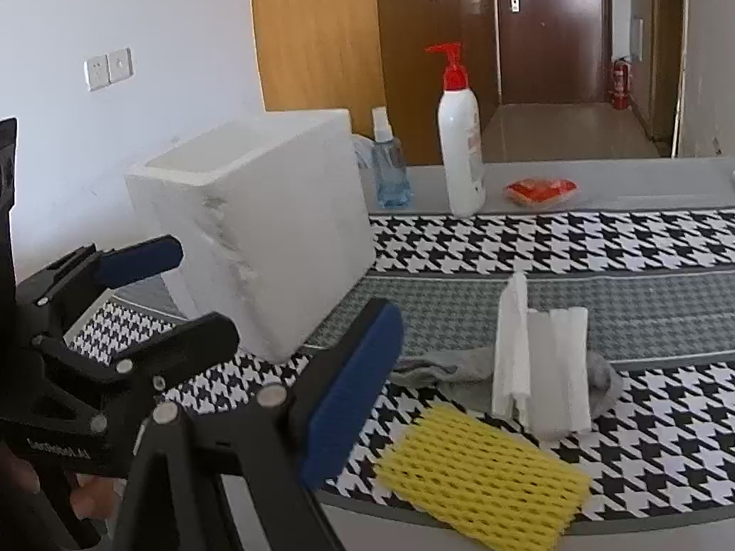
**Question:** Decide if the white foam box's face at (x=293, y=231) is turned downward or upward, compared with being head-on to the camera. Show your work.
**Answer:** Normal (right, down, forward): [0.81, 0.14, -0.56]
Result: Down.

